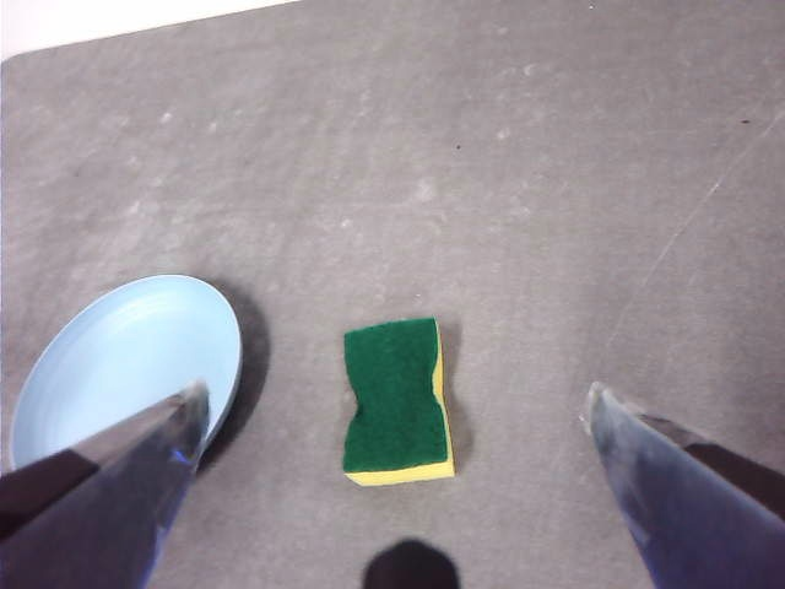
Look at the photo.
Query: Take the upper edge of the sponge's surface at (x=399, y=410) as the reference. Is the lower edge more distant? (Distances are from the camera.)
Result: No.
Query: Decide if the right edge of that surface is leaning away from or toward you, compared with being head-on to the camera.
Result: Toward me.
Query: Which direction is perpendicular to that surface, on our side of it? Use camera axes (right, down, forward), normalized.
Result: [-0.23, -0.52, -0.82]
